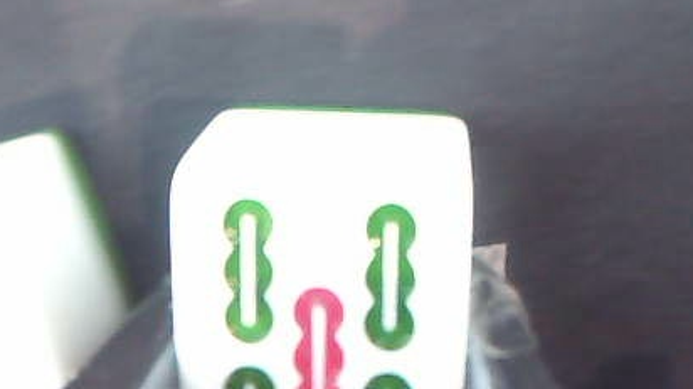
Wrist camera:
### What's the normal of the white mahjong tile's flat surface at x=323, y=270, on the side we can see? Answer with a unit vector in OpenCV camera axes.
x=-0.04, y=0.37, z=-0.93

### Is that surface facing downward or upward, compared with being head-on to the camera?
Down.

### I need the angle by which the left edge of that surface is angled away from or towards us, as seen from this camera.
Away by 4 degrees.

